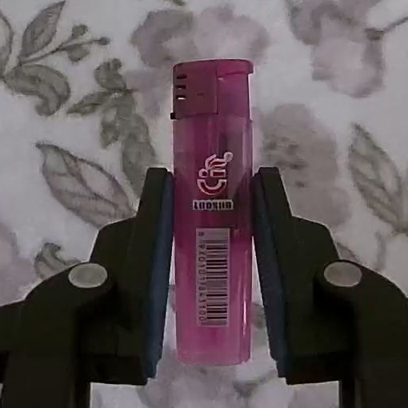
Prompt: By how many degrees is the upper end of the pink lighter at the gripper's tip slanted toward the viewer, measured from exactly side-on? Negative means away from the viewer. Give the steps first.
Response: Ends: upper (x=208, y=59); lower (x=216, y=364)
Axis, lower to upper (right, down, forward): (-0.03, -0.99, -0.16)
Result: 12

